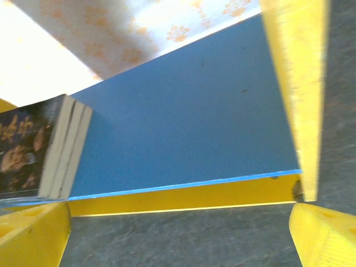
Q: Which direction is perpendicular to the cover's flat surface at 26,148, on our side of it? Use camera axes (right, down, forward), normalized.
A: (-0.47, -0.34, -0.82)
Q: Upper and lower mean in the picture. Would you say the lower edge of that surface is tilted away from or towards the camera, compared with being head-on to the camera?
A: towards
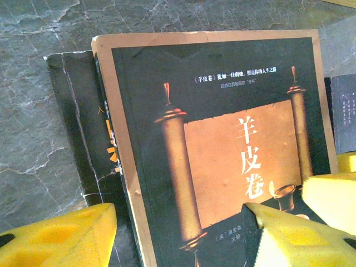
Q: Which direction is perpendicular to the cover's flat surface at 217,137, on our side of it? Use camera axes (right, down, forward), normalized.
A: (0.44, 0.04, -0.90)
